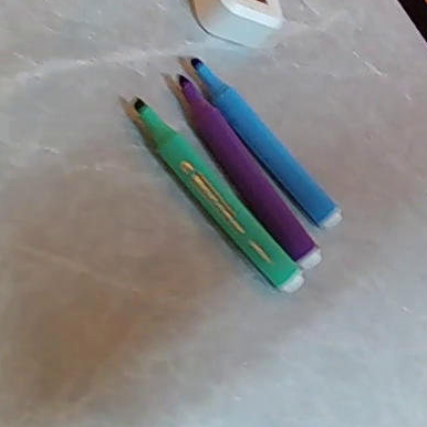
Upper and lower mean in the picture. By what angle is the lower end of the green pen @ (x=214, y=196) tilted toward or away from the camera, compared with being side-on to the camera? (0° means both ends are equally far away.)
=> 2° away.
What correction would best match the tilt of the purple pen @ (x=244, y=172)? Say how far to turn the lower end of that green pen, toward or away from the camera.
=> Turn it 8° toward the camera.
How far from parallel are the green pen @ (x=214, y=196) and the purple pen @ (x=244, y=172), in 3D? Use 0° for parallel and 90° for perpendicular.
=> 10°.
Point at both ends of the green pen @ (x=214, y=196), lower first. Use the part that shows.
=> (x=297, y=289) and (x=135, y=100)
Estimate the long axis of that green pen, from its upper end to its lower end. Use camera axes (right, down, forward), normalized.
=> (0.66, 0.75, 0.05)
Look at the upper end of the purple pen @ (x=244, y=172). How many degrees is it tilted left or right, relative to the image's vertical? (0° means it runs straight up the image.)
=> 35° left.
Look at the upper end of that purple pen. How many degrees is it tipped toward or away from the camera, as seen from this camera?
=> 7° away.
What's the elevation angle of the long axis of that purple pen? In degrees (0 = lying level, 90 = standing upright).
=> 3°.
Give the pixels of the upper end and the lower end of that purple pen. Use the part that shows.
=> (x=179, y=77) and (x=312, y=266)
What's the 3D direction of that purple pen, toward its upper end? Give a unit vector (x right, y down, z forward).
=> (-0.58, -0.81, 0.09)
